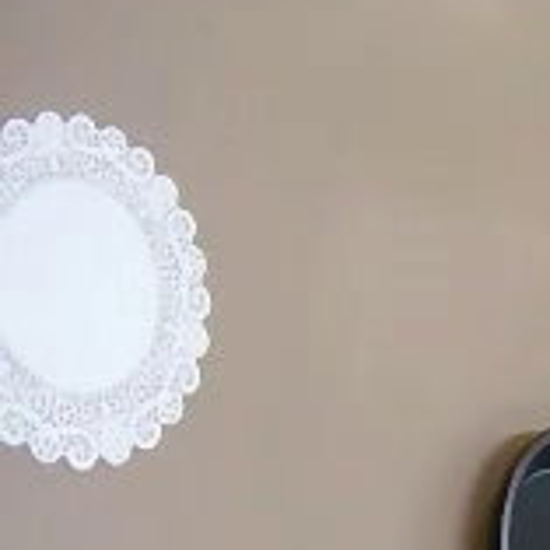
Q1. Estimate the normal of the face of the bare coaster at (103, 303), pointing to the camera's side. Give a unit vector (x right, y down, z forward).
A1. (0.67, -0.29, -0.68)

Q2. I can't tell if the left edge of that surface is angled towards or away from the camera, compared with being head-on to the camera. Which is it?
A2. Towards

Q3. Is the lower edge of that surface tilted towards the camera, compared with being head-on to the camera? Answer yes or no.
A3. Yes

